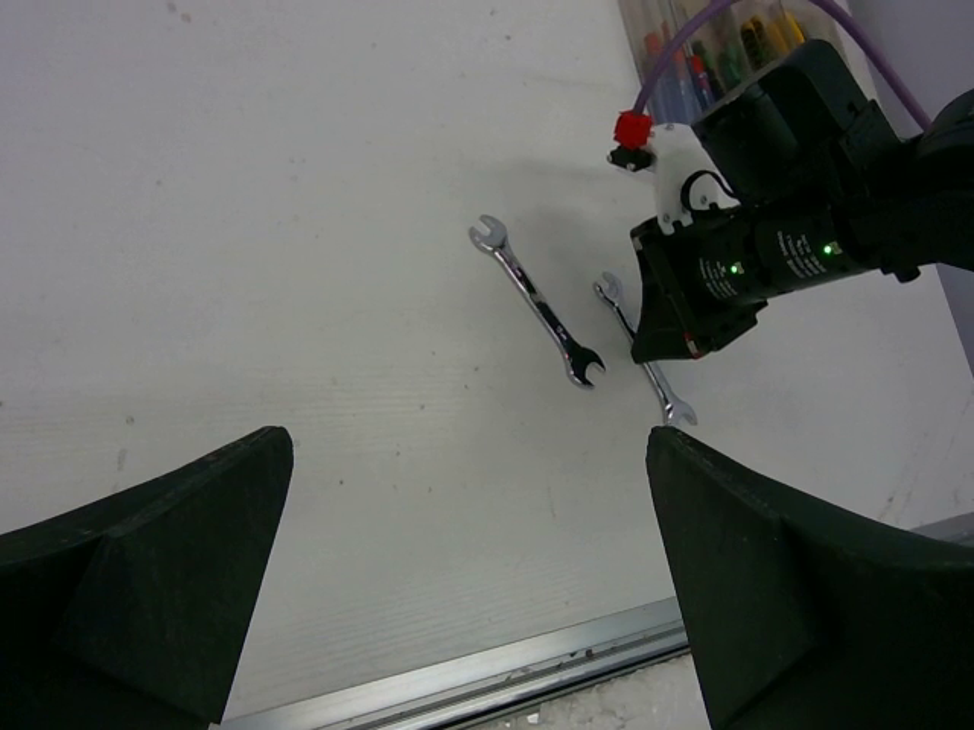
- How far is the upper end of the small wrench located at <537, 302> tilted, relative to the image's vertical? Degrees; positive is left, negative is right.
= 36
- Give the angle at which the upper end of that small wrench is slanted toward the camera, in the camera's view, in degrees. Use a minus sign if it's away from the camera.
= -3
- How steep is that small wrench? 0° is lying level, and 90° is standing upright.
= 1°
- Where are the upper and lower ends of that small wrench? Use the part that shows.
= <477, 218> and <596, 384>
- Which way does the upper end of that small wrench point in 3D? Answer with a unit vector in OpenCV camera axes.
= (-0.58, -0.81, 0.02)
